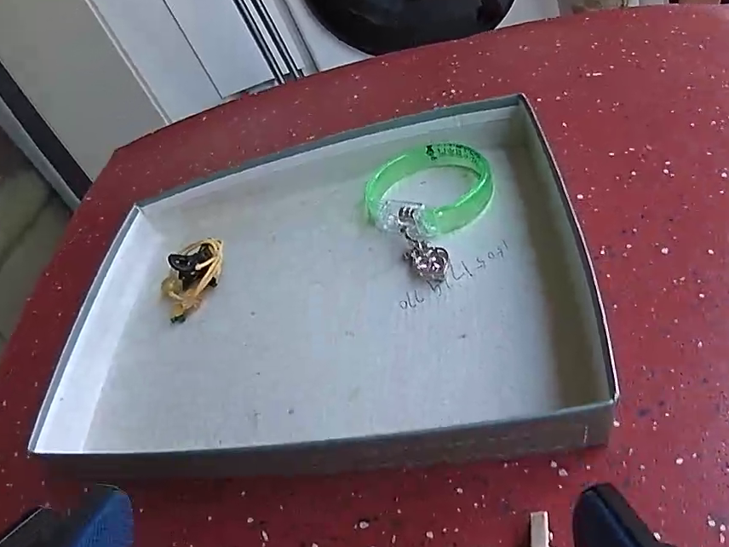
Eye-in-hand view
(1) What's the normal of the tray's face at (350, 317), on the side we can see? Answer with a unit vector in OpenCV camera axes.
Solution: (-0.33, -0.65, -0.69)
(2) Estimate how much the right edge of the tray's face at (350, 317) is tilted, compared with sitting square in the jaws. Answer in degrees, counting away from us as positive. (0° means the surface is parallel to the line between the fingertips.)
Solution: -21
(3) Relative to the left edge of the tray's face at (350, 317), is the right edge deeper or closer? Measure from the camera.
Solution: closer
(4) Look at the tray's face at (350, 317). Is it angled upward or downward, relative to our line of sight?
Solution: up
